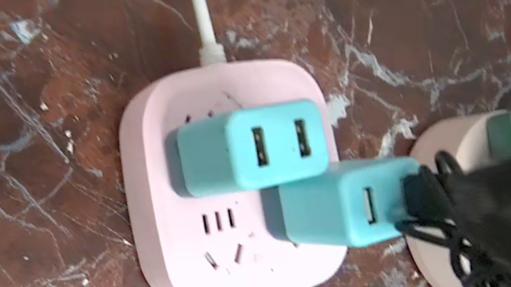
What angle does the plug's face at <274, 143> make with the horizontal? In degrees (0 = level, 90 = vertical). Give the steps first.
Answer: Normal (right, down, forward): x=0.60, y=-0.11, z=-0.79
Up: x=0.60, y=-0.12, z=-0.79
Result: 1°
